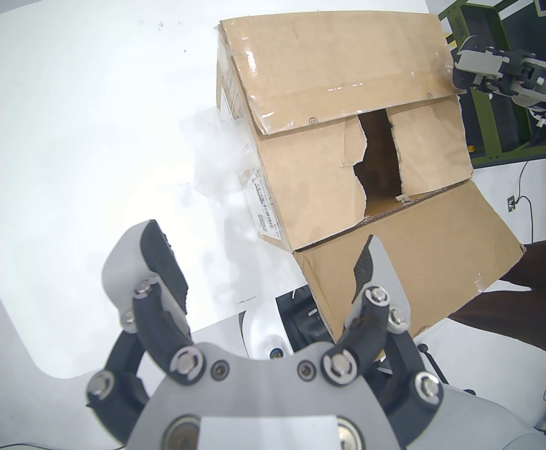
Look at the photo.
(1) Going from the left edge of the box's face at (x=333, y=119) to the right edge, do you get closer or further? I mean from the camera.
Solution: further
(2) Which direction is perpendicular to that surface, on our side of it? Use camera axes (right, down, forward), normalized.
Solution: x=0.31, y=0.07, z=-0.95
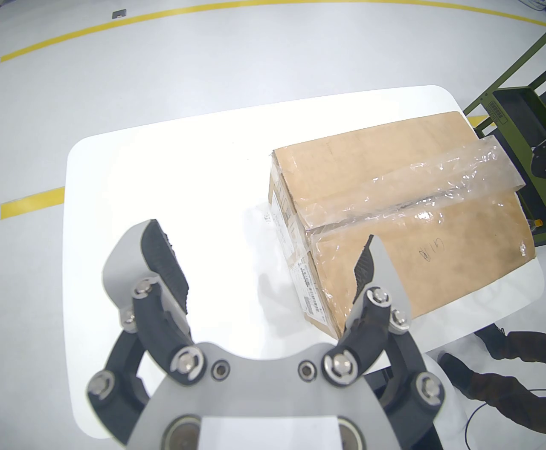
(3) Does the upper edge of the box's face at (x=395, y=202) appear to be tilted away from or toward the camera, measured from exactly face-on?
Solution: away from the camera
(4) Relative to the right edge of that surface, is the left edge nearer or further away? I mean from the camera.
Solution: nearer
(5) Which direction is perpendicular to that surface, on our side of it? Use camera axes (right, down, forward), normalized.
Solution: x=0.08, y=-0.27, z=-0.96
